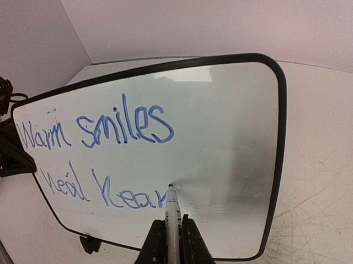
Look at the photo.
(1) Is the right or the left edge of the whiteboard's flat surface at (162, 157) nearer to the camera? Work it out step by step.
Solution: Normal (right, down, forward): [-0.25, 0.35, -0.90]
Result: The right edge
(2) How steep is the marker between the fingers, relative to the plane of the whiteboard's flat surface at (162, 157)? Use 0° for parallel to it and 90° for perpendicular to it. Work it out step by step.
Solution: Ends: upper (172, 184); lower (173, 263)
Axis, lower to upper (right, down, forward): [-0.02, -0.04, 1.00]
Other normal: [-0.25, 0.35, -0.90]
Result: 65°
